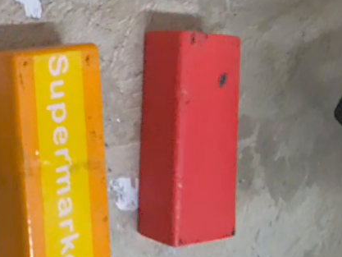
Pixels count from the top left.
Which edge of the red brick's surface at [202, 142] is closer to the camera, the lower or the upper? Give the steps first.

Normal (right, down, forward): x=0.76, y=0.08, z=-0.65
Result: the upper edge

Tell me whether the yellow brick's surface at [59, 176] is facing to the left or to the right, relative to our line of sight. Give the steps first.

Normal (right, down, forward): x=0.76, y=0.09, z=-0.64
Result: to the right

